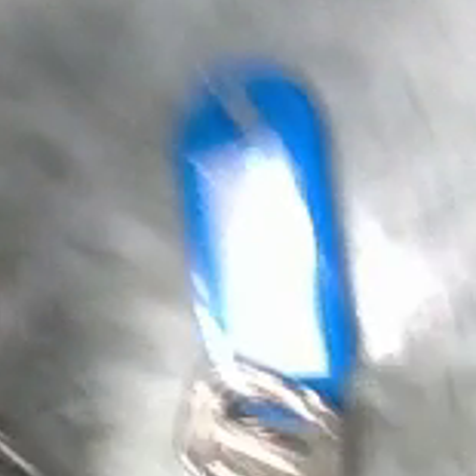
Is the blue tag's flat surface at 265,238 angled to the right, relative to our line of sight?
Nope
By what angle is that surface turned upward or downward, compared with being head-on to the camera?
Downward by 7 degrees
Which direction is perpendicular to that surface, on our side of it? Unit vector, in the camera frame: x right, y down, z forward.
[-0.50, 0.11, -0.86]
